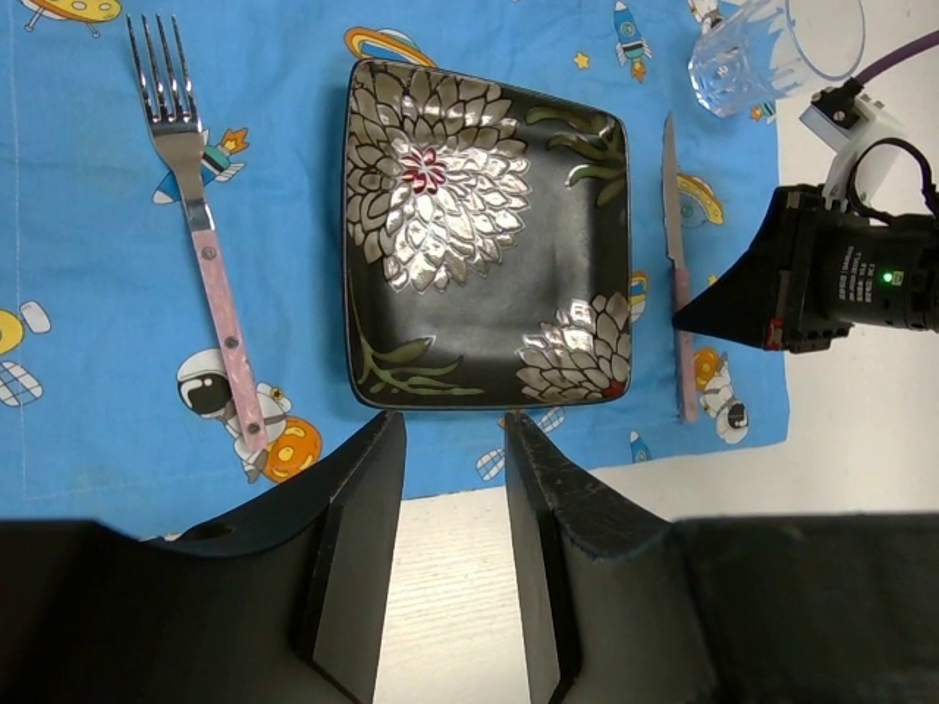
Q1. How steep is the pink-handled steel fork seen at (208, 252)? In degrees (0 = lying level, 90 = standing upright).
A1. 2°.

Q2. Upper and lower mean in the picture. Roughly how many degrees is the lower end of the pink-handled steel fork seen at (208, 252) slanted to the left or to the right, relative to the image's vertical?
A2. 15° to the right.

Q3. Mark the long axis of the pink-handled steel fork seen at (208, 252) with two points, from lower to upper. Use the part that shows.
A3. (260, 449) and (145, 16)

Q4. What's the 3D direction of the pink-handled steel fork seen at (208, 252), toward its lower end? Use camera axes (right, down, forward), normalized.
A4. [0.23, 0.97, 0.06]

